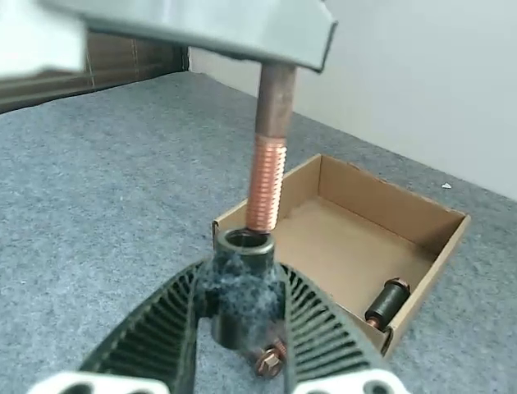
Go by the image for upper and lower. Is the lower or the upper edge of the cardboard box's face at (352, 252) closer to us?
The lower edge.
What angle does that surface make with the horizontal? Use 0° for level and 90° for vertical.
1°.
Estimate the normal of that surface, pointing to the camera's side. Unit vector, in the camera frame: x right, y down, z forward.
[0.04, -0.81, -0.58]
